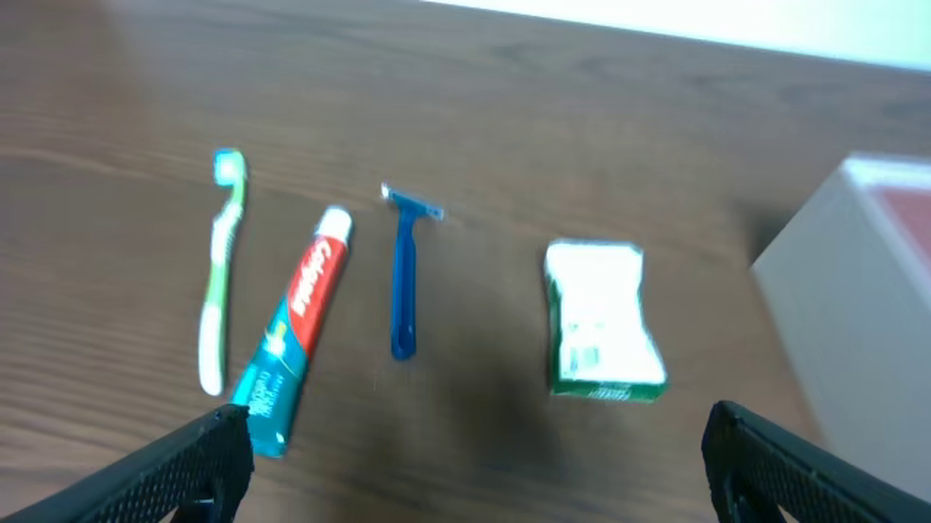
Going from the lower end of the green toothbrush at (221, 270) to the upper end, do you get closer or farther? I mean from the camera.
farther
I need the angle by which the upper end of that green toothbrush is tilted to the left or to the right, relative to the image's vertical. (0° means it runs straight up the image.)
8 degrees right
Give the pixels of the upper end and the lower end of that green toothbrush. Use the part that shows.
(239, 150) and (203, 394)
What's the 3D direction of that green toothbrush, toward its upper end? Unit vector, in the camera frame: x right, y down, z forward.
[-0.19, -0.78, 0.60]
